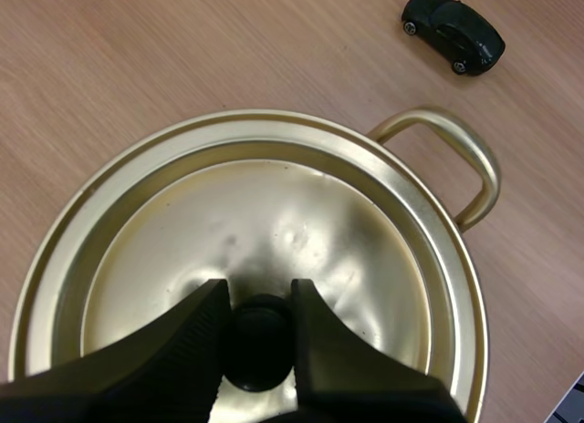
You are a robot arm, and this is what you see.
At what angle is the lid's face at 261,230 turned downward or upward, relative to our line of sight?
0 degrees.

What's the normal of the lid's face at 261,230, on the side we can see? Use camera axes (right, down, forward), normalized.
x=0.01, y=-0.06, z=-1.00

